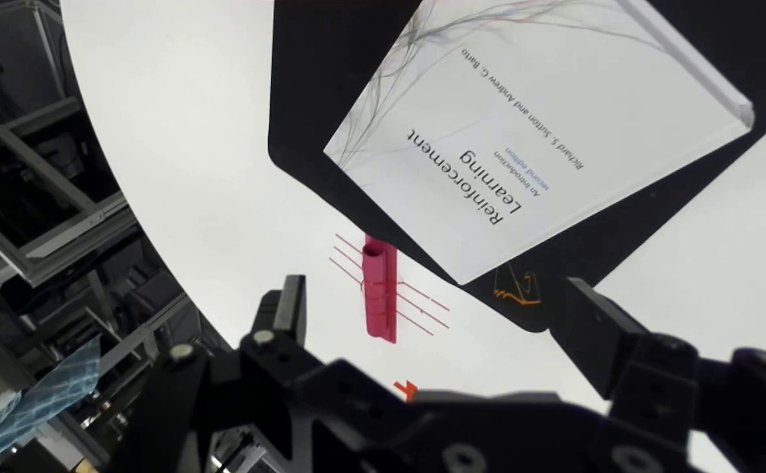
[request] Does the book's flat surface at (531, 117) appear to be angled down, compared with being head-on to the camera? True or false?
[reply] True
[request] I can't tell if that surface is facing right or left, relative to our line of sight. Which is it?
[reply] Left
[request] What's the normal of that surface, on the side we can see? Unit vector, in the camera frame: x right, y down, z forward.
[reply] (-0.51, 0.57, -0.65)
